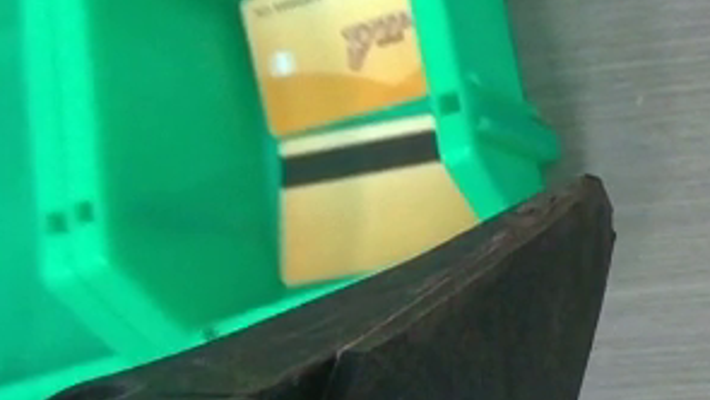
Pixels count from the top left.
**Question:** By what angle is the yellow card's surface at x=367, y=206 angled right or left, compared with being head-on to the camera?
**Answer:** 31 degrees left.

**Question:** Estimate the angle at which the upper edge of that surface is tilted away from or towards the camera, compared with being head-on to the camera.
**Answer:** 9 degrees away.

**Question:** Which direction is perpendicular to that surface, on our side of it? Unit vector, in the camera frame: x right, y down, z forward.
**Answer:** (-0.51, -0.14, -0.85)

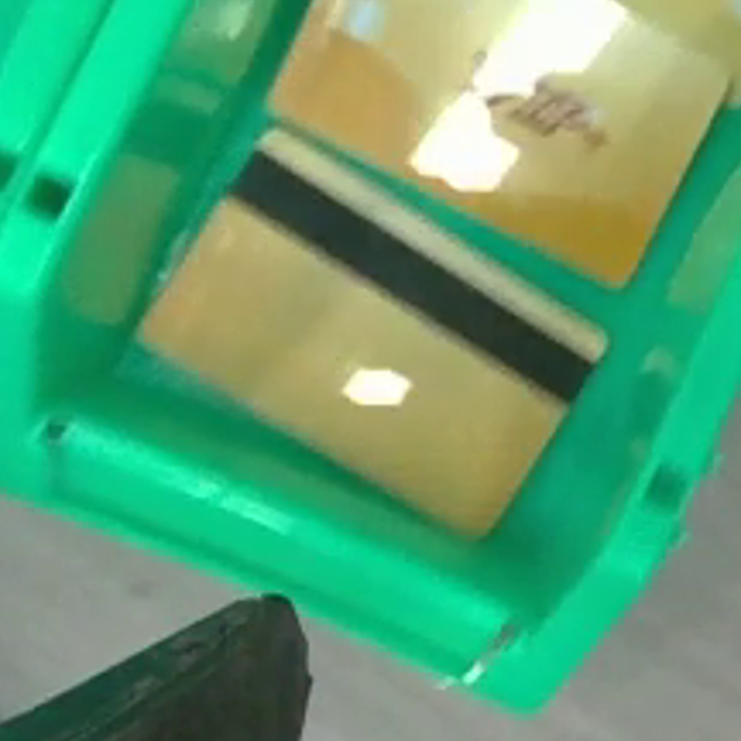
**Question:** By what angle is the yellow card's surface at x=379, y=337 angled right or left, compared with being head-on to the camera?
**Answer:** 3 degrees left.

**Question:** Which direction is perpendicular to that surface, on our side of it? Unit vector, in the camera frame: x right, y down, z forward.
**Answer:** (-0.06, 0.01, -1.00)

